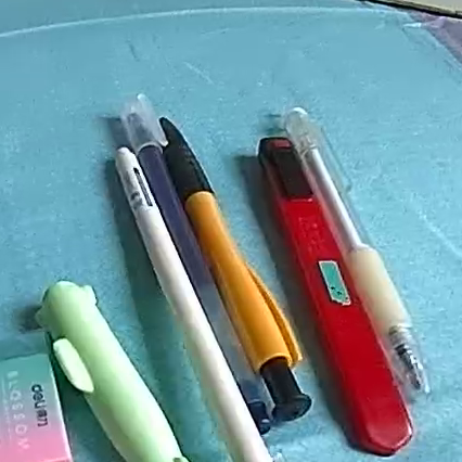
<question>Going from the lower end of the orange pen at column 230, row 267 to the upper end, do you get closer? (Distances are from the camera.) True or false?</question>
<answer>False</answer>
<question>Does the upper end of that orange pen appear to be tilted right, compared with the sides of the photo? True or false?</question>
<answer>False</answer>
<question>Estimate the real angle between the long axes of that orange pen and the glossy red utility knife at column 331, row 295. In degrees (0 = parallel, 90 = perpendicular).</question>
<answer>8°</answer>
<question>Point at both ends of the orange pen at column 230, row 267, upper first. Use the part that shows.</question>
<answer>column 159, row 119 and column 302, row 415</answer>
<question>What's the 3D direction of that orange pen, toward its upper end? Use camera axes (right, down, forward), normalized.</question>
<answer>x=-0.32, y=-0.63, z=0.71</answer>
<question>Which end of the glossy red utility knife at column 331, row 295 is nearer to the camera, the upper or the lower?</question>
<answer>Lower</answer>
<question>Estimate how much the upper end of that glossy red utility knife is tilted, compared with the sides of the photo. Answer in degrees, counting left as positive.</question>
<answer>21</answer>
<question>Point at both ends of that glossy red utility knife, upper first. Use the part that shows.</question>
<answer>column 269, row 136 and column 391, row 454</answer>
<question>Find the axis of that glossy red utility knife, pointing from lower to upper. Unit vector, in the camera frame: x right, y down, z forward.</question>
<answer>x=-0.19, y=-0.67, z=0.72</answer>
